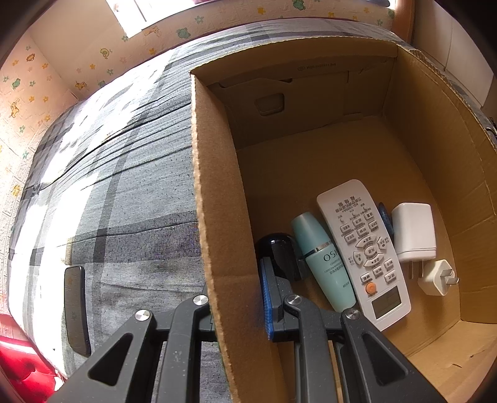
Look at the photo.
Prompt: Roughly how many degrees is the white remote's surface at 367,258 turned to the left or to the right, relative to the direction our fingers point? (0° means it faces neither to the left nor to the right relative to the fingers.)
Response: 16° to the left

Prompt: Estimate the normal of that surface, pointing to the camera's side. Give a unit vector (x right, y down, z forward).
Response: (-0.22, -0.30, -0.93)

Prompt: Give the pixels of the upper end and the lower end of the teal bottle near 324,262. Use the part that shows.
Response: 299,215 and 346,309

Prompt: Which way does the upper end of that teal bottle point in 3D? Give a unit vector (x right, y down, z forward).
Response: (-0.40, -0.81, 0.43)

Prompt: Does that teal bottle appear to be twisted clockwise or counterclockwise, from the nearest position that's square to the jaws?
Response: counterclockwise

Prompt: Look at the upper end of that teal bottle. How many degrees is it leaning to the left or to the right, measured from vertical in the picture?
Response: 27° to the left

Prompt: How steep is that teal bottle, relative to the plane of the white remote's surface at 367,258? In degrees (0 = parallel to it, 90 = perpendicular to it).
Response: 3°

